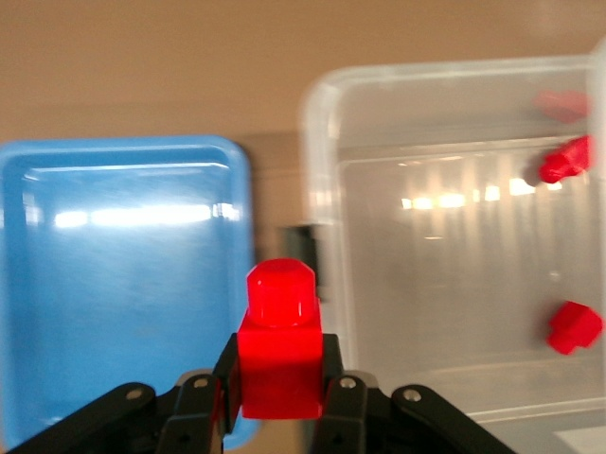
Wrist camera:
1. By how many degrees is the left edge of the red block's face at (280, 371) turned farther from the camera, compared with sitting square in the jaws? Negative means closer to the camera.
1
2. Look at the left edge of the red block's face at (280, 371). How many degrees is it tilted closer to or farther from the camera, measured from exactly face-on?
5° farther
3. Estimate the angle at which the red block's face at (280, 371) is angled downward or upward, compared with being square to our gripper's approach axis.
2° down
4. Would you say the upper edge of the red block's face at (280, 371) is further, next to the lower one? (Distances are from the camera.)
no
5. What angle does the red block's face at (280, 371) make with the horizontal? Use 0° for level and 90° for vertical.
7°
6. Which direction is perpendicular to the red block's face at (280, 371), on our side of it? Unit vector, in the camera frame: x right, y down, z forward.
[-0.03, 0.10, -0.99]
